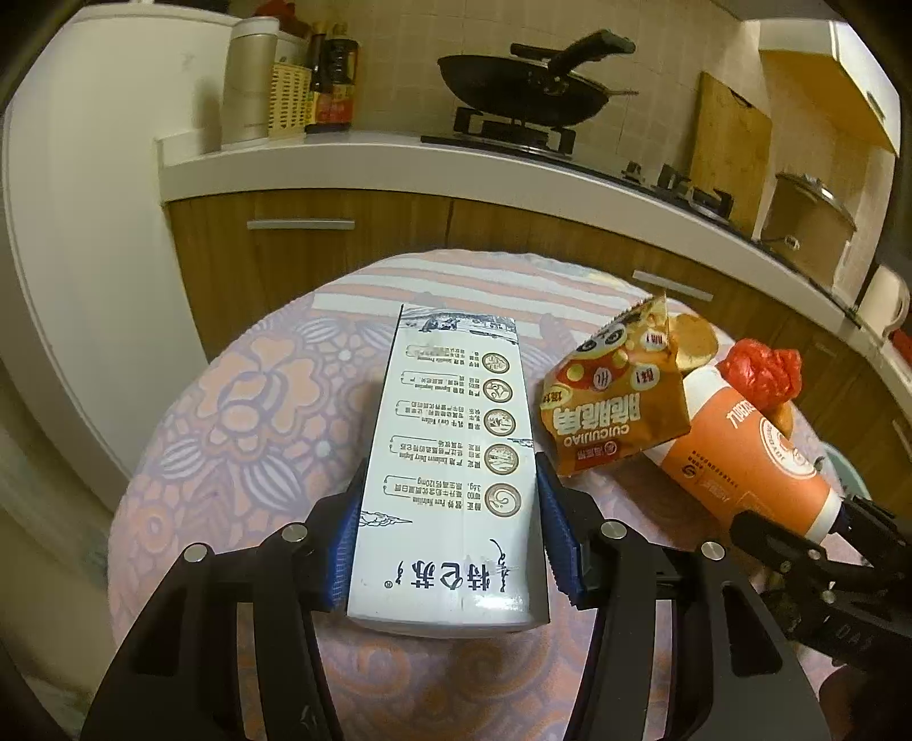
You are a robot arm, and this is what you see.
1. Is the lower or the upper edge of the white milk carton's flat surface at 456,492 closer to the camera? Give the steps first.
Normal (right, down, forward): (0.16, -0.69, -0.71)
Result: Lower
